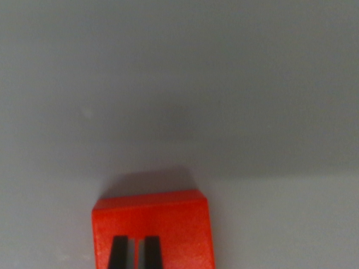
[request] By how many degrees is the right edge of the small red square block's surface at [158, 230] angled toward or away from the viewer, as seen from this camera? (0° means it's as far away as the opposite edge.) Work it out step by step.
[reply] Normal (right, down, forward): (0.15, 0.02, -0.99)
Result: away from the viewer by 6°
